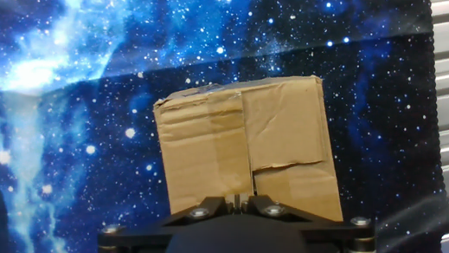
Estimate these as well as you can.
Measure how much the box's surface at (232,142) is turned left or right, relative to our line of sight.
4° right.

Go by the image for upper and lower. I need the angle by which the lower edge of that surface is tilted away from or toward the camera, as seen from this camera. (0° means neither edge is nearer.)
5° away from the camera.

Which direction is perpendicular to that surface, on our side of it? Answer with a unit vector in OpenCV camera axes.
x=0.05, y=0.04, z=-1.00

